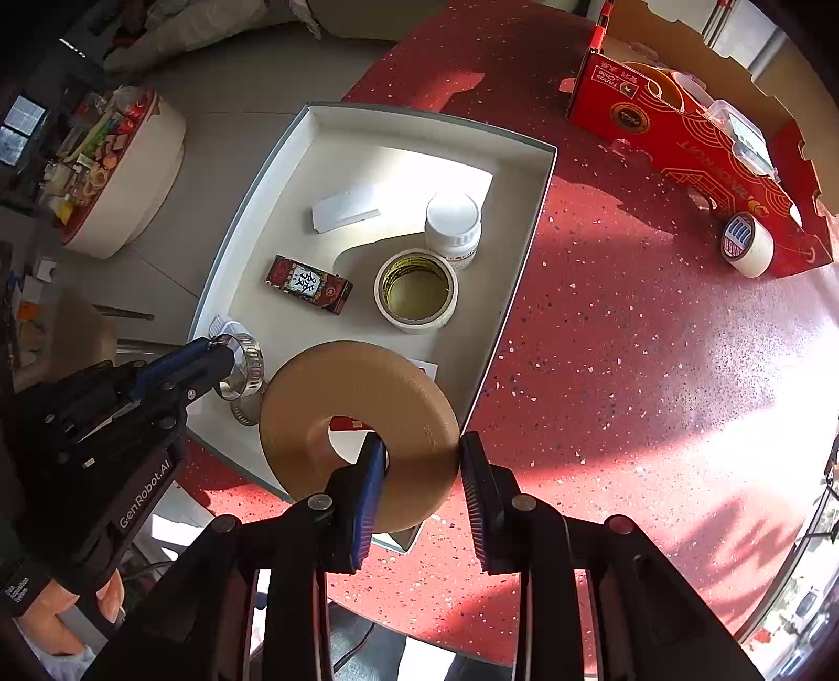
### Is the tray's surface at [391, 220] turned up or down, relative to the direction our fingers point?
up

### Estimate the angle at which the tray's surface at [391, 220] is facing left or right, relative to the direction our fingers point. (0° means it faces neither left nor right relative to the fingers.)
7° left

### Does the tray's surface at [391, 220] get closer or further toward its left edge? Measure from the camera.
further

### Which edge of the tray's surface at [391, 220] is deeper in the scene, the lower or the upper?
upper

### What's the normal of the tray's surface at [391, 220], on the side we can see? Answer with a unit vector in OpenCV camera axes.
(-0.13, -0.10, -0.99)

